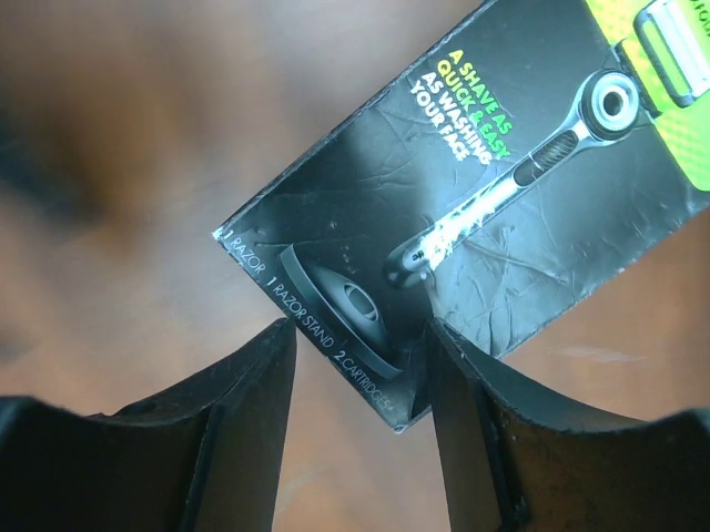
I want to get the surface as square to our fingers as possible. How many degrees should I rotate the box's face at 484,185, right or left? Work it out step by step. Normal (right, down, forward): [0.06, 0.23, -0.97]
Fingers: [0.01, -0.76, 0.65]
Result: turn it left by 5°
